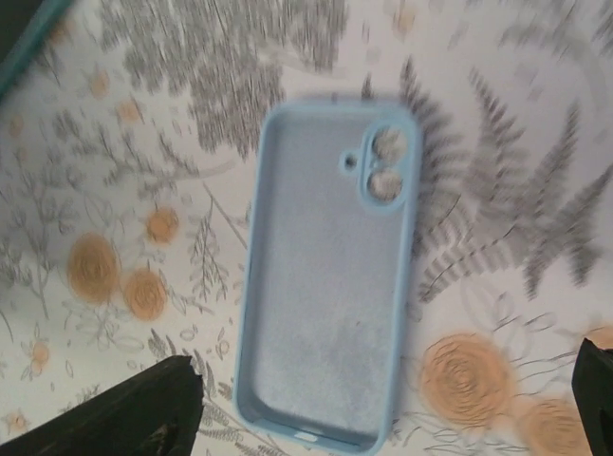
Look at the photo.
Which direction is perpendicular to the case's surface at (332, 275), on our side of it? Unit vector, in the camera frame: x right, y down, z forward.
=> [-0.45, -0.01, -0.89]
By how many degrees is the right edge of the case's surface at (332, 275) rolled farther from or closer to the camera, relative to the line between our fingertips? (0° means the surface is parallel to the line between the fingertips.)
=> 14 deg closer
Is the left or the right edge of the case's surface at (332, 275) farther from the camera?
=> left
